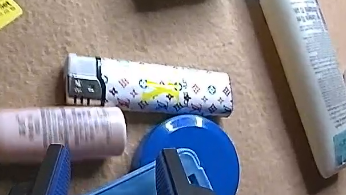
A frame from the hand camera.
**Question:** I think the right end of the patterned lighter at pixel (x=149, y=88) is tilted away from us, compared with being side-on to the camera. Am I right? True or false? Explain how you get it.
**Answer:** Ends: right (x=234, y=96); left (x=63, y=78)
Axis, left to right (right, down, forward): x=0.90, y=0.09, z=0.43
Result: True.

